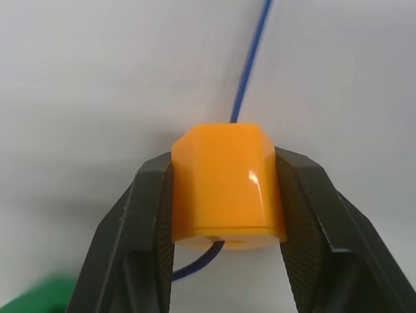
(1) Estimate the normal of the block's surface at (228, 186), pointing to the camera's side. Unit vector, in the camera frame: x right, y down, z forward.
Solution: [0.04, -0.27, -0.96]
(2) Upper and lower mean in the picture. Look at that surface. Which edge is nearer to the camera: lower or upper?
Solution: The lower edge
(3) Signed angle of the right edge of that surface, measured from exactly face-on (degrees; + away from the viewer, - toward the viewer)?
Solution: 6
